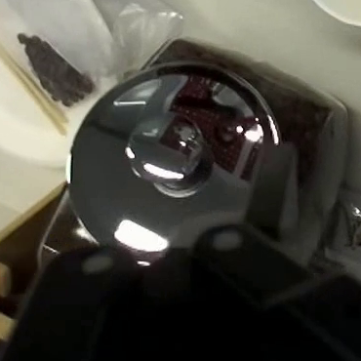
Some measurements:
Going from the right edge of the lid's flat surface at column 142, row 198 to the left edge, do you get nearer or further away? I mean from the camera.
Further away.
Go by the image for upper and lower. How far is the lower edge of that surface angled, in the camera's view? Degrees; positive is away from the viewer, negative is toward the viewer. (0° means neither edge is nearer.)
-3
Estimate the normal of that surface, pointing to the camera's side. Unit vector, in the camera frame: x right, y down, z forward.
x=-0.11, y=-0.08, z=-0.99
